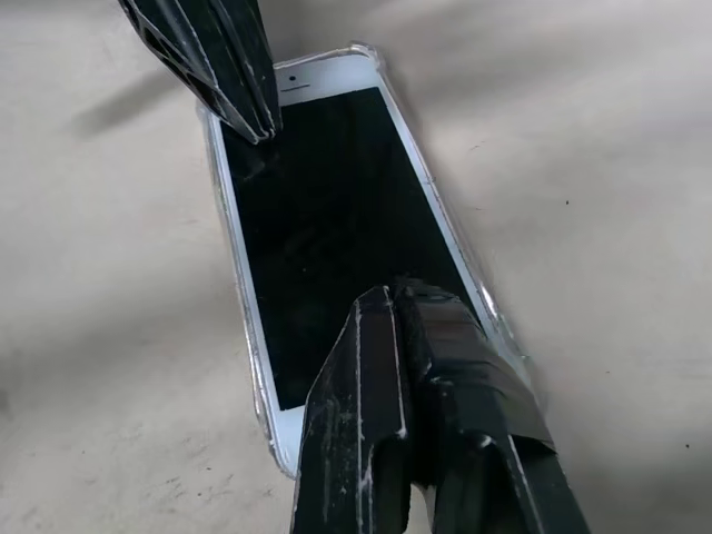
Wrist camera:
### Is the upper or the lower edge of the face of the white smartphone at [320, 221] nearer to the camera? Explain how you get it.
Normal (right, down, forward): (-0.04, -0.38, -0.92)
Result: The lower edge.

